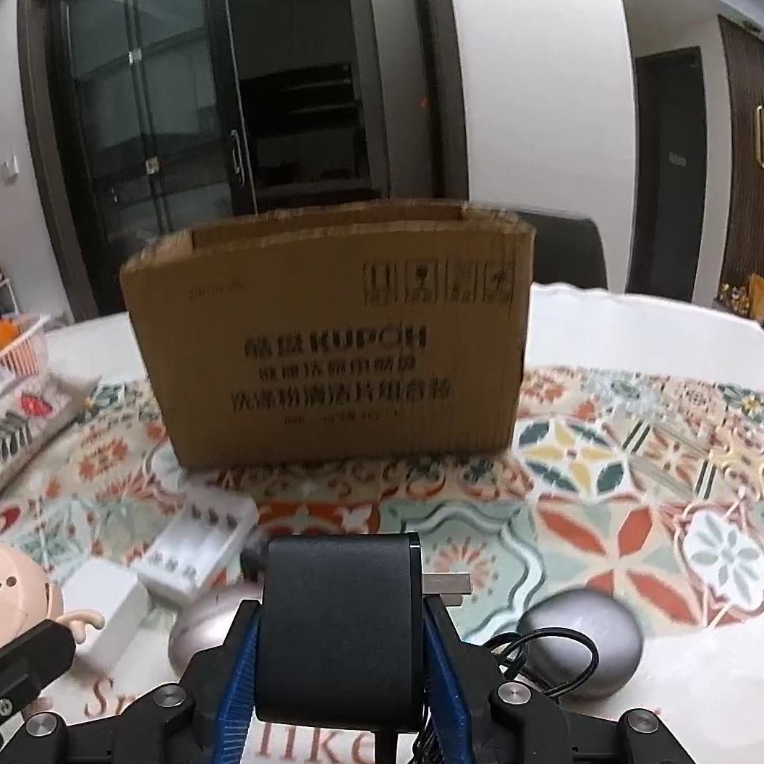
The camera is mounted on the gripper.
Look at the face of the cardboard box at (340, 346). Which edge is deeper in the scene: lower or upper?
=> lower
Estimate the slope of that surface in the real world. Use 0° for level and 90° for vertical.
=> 88 deg
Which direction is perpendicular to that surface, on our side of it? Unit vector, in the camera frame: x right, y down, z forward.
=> x=0.05, y=0.50, z=-0.87
